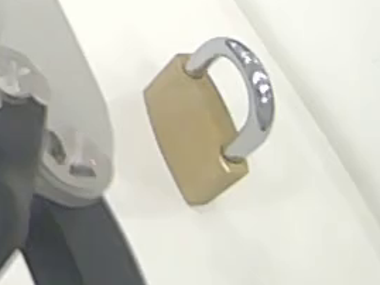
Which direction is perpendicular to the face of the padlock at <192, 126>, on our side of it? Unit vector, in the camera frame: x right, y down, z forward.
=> (-0.77, 0.13, -0.62)
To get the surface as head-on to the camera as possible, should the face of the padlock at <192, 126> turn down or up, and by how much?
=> Turn it up by 11 deg
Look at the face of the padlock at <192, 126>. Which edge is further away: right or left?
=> Left
